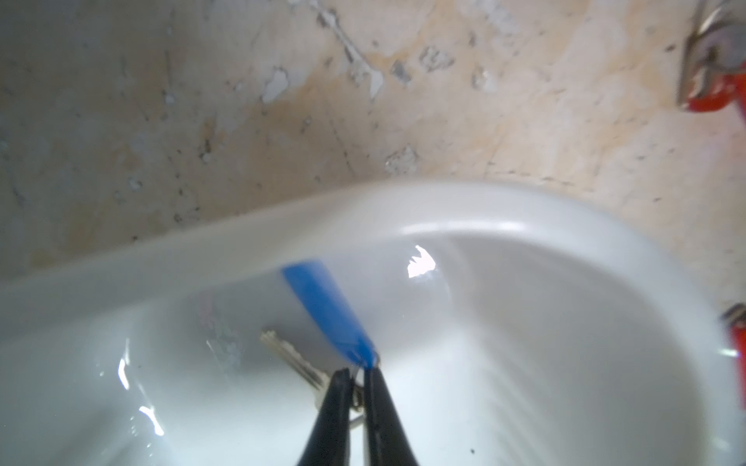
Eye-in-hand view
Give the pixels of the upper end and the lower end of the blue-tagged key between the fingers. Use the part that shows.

(x=295, y=258) and (x=370, y=370)

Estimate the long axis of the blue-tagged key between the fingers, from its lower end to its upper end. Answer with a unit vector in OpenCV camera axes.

(-0.51, -0.82, -0.24)

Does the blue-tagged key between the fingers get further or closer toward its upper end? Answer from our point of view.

Closer.

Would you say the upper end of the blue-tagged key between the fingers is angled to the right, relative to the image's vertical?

No.

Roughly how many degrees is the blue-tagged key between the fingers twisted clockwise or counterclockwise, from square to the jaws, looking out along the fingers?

Counterclockwise by 32°.

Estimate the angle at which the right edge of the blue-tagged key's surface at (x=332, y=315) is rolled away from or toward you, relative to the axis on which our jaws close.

Away from me by 5°.

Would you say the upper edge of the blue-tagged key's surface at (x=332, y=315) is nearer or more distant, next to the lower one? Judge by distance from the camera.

Nearer.

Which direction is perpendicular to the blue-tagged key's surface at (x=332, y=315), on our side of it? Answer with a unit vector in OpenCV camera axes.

(0.11, 0.22, -0.97)

